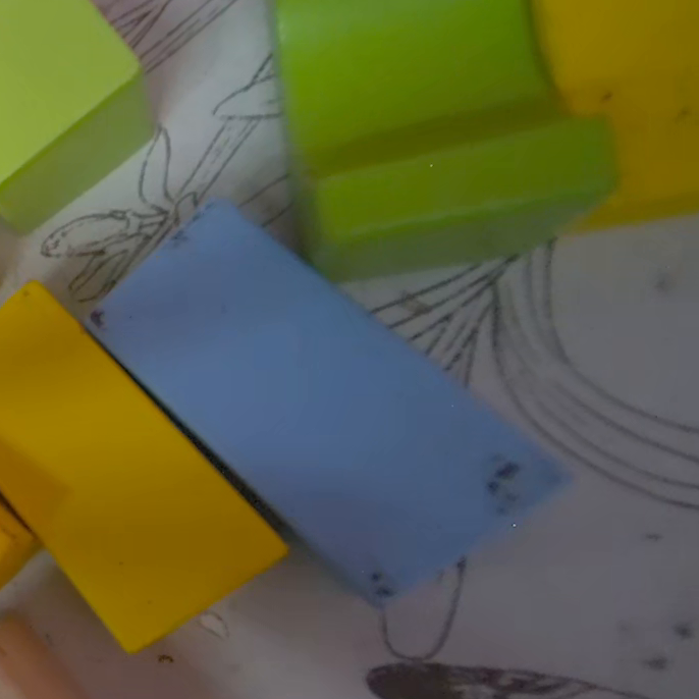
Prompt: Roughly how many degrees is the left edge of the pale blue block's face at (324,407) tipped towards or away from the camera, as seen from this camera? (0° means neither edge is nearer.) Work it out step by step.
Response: Normal (right, down, forward): x=0.12, y=-0.15, z=-0.98
Result: 6° towards the camera

